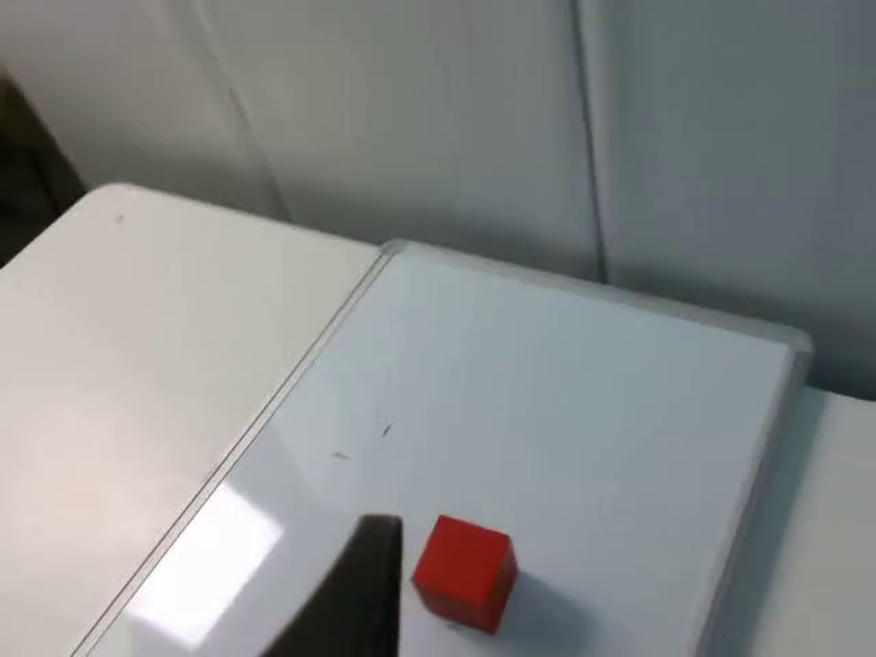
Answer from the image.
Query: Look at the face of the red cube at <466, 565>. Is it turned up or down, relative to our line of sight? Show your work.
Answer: Normal (right, down, forward): (-0.20, -0.66, -0.72)
Result: up
